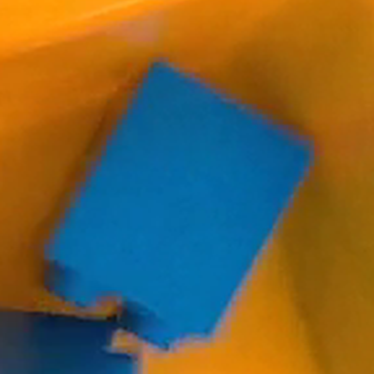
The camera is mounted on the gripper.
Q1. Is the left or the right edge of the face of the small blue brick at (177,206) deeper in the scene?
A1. right

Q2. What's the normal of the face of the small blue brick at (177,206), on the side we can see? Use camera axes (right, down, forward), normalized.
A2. [0.17, -0.01, -0.99]

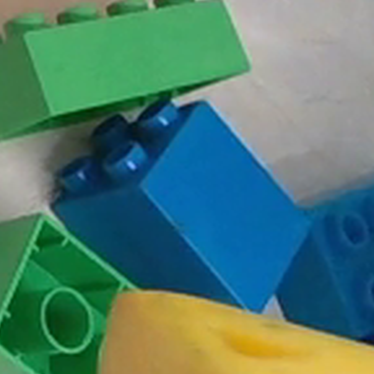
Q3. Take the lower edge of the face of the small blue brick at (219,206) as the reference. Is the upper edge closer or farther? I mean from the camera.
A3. farther

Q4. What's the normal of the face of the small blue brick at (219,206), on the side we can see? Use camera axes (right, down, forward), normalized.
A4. [0.68, -0.20, -0.70]

